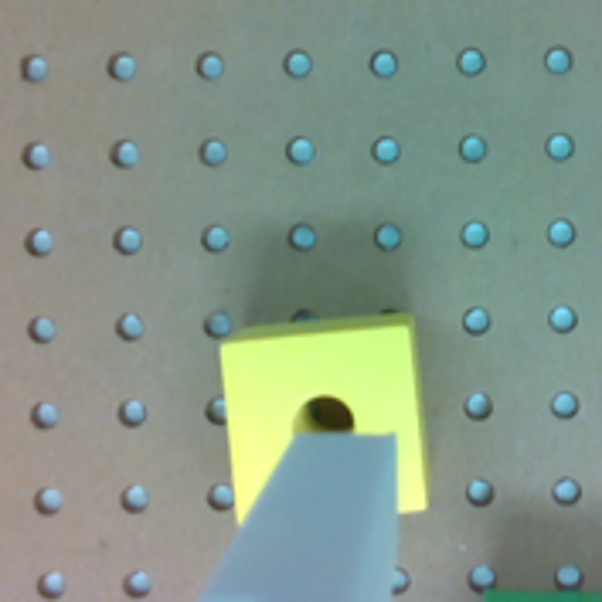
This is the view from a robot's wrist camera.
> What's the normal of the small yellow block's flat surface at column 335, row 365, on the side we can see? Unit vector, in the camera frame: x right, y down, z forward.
[-0.13, 0.14, -0.98]
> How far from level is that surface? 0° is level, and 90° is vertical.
1°
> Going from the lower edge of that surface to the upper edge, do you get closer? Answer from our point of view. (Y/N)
Y
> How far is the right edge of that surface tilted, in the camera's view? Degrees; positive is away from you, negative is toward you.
-6
